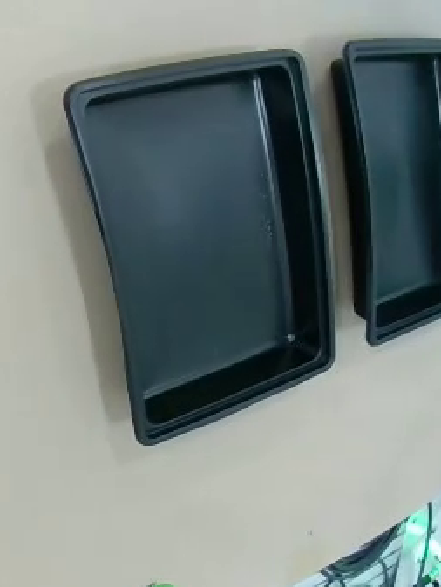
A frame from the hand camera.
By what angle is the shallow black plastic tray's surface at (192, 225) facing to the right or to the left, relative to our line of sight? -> to the right by 32°
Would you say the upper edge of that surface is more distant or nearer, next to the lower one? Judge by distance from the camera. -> nearer
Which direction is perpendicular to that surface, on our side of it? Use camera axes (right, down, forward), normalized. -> x=0.55, y=0.25, z=-0.79
